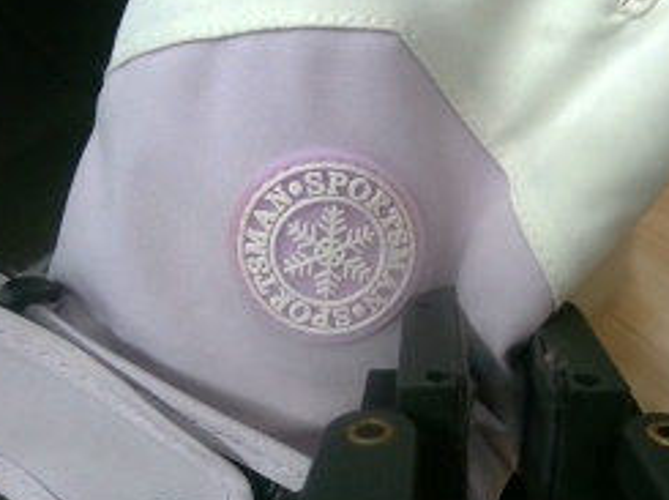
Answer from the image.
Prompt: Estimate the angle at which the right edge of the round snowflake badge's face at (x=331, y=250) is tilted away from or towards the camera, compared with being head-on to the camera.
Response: towards by 4 deg

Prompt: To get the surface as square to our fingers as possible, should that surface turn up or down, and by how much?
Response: turn it up by 2 deg

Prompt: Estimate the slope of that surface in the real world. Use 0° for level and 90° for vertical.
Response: 57 deg

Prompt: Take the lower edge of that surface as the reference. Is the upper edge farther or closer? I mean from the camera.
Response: closer

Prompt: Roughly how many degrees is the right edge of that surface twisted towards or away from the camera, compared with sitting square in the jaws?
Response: away by 5 deg

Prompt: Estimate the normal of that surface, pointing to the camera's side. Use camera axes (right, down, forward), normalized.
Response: x=-0.06, y=0.25, z=-0.97

